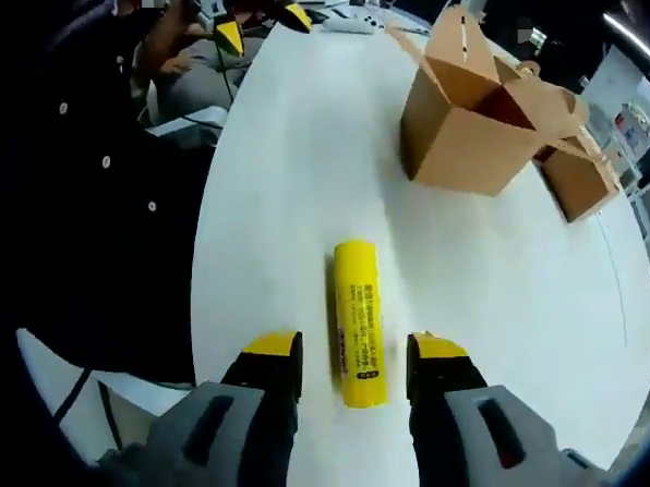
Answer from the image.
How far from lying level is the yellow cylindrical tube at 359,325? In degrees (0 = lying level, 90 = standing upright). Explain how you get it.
Ends: upper 351,241; lower 366,407
Axis, lower to upper (right, down, forward): [-0.04, -0.94, 0.33]
Up: [0.01, -0.38, -0.92]
Result: 3°.
